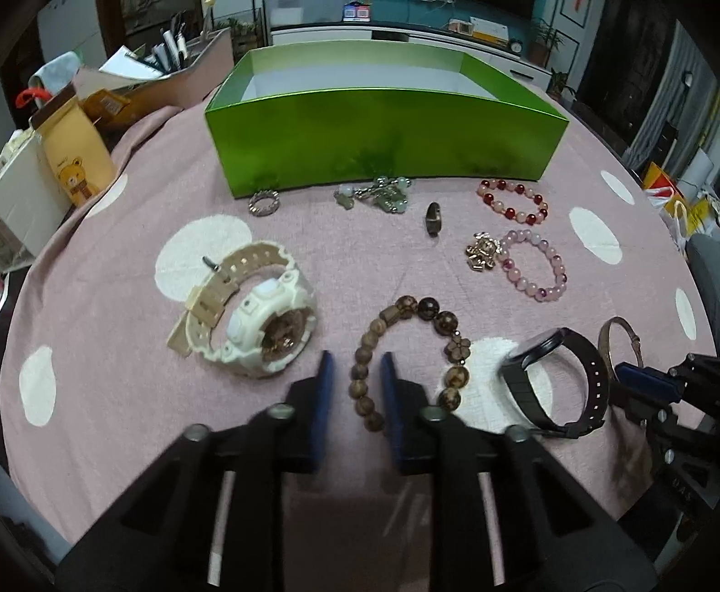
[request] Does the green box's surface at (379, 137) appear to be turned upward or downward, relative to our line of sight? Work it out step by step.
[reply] Normal (right, down, forward): [0.19, 0.87, -0.45]
Result: downward
